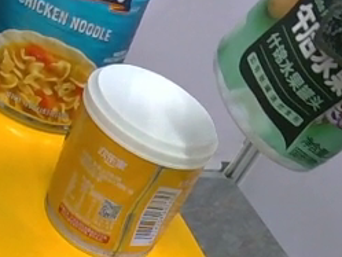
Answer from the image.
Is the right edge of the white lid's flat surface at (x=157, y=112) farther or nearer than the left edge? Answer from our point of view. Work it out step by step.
Normal (right, down, forward): x=0.43, y=-0.77, z=-0.47
Result: farther

